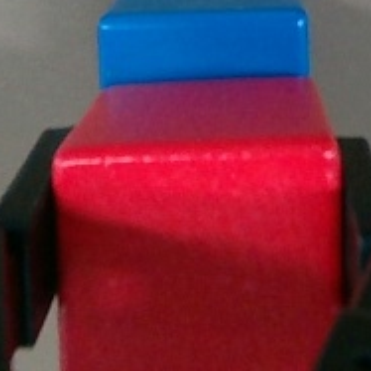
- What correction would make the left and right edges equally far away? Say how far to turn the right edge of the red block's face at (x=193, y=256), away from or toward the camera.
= turn it away from the camera by 3°
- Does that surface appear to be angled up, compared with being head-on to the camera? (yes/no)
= no
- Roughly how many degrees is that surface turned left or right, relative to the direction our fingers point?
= right by 1°
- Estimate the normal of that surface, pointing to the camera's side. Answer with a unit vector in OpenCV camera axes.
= x=-0.06, y=0.40, z=-0.91
